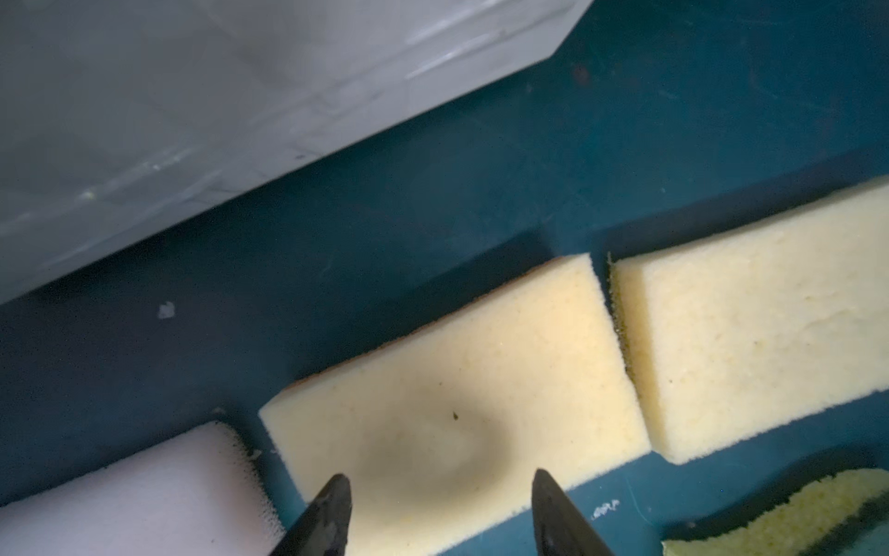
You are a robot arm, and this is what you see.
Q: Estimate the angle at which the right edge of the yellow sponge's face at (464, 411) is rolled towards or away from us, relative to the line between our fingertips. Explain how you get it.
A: Normal (right, down, forward): x=0.09, y=0.06, z=-0.99
Line between the fingertips: x=1.00, y=0.00, z=0.02
Result: Away by 4°.
